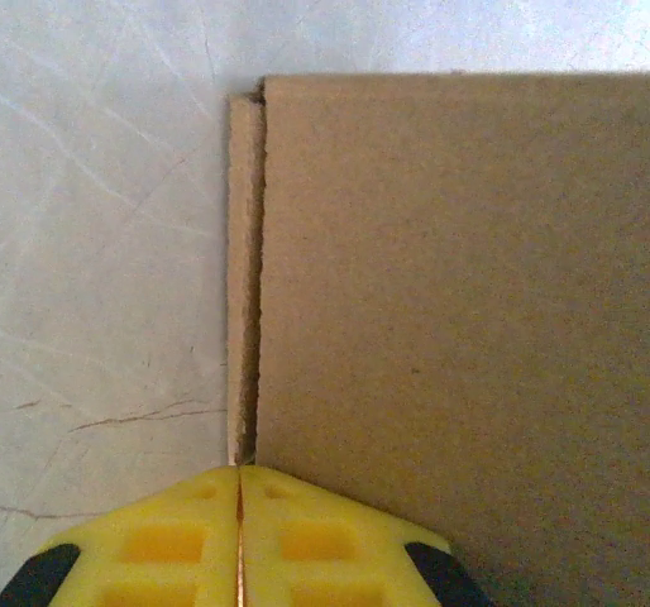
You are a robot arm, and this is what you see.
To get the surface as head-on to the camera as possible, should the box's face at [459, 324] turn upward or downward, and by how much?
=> Turn it up by 19 deg
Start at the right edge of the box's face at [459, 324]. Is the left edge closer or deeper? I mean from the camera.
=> Deeper
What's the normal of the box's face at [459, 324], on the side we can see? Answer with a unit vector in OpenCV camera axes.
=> (-0.47, 0.27, -0.84)
